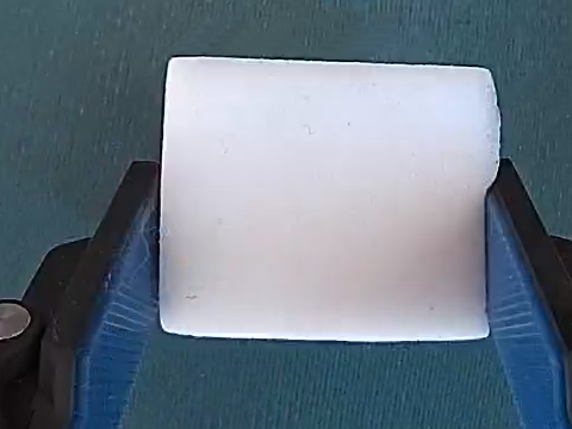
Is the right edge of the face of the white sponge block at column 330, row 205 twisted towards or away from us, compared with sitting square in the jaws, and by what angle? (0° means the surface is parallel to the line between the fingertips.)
Away by 4°
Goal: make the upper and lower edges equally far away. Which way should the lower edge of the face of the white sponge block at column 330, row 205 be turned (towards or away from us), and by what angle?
Turn it towards us by 3°
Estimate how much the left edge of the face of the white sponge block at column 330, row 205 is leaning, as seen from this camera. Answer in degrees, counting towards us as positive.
6
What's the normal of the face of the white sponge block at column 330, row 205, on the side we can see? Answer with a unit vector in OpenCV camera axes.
x=0.04, y=0.07, z=-1.00
